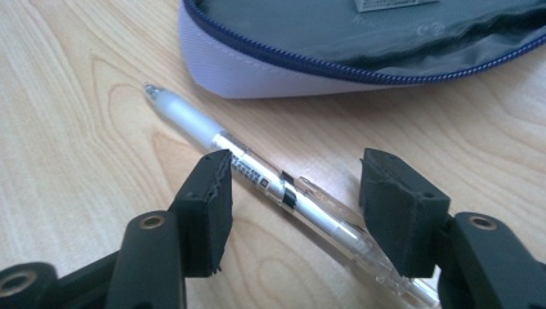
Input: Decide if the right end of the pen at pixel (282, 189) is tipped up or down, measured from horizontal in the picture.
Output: Down
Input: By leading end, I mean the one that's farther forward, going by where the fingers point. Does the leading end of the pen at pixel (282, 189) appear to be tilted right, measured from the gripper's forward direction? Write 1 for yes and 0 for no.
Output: 0
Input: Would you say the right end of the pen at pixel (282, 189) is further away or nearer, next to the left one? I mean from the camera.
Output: Nearer
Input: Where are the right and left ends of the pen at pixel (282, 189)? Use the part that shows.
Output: (436, 308) and (147, 83)
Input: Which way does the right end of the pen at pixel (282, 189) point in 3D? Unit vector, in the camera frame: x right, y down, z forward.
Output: [0.76, 0.56, -0.32]
